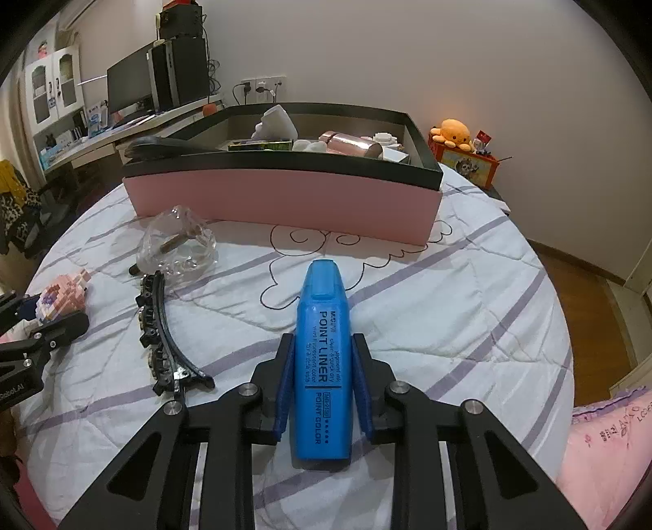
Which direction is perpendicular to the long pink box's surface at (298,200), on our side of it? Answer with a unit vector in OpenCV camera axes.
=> x=-0.18, y=0.67, z=-0.71
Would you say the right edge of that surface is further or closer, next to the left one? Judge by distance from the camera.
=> closer
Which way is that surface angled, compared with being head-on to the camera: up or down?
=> down
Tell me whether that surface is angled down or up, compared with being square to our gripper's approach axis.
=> down
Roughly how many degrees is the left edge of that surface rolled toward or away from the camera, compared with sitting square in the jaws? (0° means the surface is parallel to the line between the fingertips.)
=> 11° away from the camera
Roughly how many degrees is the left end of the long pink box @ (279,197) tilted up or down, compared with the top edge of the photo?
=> 5° up
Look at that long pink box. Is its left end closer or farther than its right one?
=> farther
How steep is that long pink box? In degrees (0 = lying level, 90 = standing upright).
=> 3°
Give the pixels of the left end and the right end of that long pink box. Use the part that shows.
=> (121,193) and (437,223)
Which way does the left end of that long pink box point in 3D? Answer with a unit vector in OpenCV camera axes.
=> x=-0.98, y=-0.16, z=0.09
